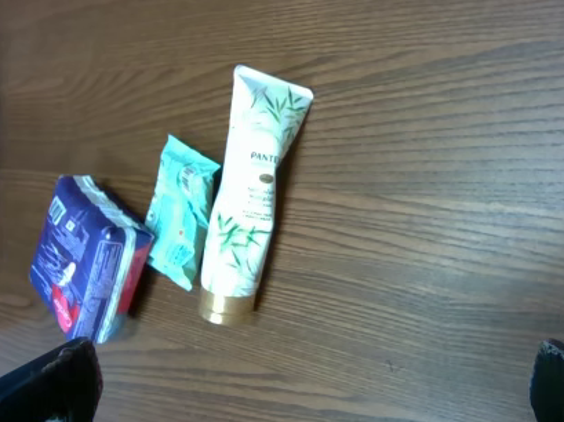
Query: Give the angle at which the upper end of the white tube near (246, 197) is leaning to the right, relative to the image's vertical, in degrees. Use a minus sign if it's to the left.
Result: 11
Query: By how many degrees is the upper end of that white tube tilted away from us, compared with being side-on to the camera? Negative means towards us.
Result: -5
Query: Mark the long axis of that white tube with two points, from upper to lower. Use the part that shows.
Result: (271, 73) and (221, 324)
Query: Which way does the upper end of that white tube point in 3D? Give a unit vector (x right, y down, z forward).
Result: x=0.20, y=-0.98, z=-0.10
